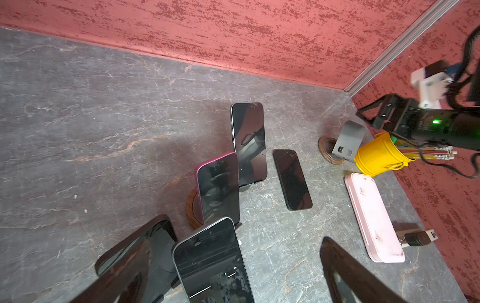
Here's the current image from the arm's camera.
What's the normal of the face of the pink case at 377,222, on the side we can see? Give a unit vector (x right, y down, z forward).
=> [0.32, -0.48, -0.82]
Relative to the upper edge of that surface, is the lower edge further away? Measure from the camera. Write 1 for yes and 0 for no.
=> 0
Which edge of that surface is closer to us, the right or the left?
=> The left edge.
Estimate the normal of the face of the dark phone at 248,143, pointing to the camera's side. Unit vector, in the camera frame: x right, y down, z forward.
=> [0.48, 0.10, -0.87]
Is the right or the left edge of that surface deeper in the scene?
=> The right edge.
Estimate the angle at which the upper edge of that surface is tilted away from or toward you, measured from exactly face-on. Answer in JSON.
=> {"direction": "toward", "degrees": 4}
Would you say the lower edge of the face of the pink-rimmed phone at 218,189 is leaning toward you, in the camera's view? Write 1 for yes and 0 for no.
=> 0
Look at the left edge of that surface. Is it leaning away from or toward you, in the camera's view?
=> Toward.
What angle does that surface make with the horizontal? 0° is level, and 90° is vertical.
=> 53 deg.
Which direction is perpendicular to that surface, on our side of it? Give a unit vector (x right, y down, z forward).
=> [0.64, 0.34, -0.69]
